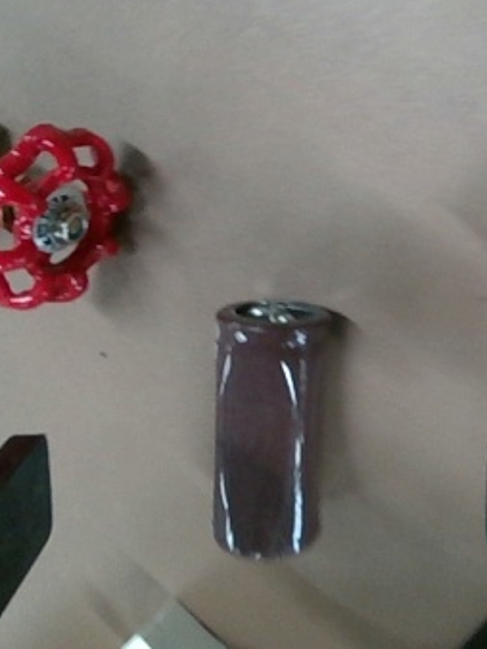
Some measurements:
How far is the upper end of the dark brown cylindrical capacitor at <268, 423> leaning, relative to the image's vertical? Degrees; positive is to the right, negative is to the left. 2
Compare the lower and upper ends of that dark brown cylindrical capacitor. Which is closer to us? upper
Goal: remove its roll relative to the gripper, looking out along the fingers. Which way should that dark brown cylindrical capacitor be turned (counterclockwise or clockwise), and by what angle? turn it CCW by 3°
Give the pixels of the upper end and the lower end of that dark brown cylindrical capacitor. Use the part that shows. <273, 300> and <264, 558>
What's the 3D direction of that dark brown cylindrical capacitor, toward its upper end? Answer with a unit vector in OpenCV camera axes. [0.03, -0.98, -0.19]
